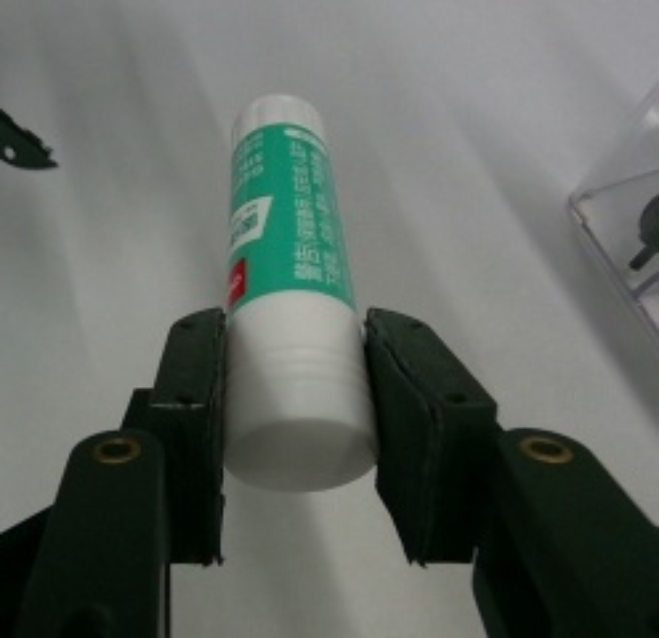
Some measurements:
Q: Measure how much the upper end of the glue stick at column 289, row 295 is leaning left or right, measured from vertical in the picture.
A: left by 5°
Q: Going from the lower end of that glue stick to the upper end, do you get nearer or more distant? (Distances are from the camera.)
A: more distant
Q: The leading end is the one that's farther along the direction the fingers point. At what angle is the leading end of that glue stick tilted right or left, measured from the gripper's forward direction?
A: left by 1°
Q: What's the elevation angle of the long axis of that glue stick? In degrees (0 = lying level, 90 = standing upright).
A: 14°
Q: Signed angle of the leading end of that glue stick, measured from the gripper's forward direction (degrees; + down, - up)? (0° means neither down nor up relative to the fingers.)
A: -33
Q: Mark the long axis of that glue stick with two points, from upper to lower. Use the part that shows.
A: column 271, row 96 and column 306, row 491
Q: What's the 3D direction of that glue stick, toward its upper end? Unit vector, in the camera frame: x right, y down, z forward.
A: [-0.11, -0.78, 0.62]
